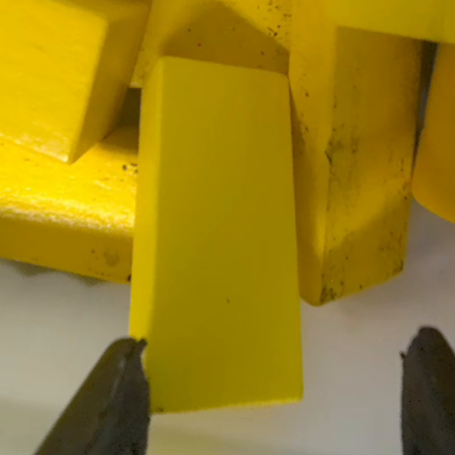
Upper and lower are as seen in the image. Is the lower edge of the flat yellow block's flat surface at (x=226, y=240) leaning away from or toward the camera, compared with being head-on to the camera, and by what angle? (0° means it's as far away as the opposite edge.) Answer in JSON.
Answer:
{"direction": "toward", "degrees": 4}
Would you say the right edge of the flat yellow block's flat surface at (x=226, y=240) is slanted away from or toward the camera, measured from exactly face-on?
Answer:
Away
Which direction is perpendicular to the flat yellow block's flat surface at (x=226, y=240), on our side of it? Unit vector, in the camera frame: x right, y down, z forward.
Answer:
(0.38, -0.08, -0.92)
